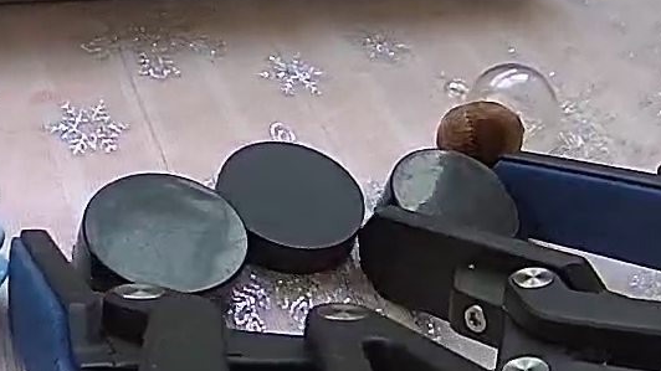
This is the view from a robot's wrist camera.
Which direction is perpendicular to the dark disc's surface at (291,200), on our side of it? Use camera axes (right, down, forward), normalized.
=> (0.27, -0.73, -0.63)
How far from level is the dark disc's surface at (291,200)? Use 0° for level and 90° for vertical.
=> 2°
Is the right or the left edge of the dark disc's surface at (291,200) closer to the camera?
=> left
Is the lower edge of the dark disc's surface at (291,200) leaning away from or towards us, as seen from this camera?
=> towards
